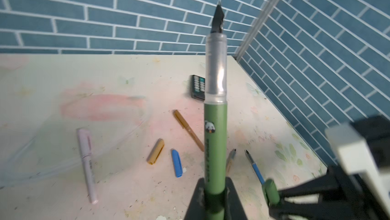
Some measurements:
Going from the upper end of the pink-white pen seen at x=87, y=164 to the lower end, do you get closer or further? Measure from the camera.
Closer
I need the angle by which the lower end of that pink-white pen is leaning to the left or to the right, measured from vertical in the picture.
8 deg to the right
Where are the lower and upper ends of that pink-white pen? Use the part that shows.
x=93, y=204 and x=82, y=127
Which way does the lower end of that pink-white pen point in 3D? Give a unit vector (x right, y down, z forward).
[0.44, 0.80, -0.41]
